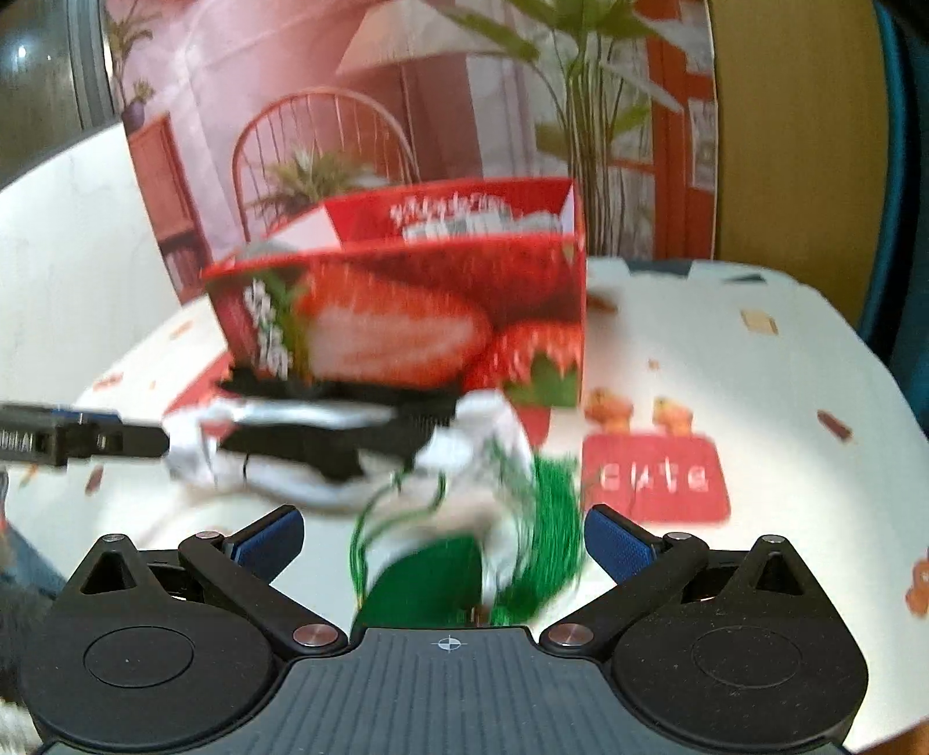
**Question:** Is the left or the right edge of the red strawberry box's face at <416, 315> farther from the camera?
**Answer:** left

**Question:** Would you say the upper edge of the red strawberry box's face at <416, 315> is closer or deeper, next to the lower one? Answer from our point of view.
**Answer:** closer

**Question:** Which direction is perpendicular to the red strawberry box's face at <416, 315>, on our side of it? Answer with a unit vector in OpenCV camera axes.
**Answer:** [-0.23, 0.58, -0.78]

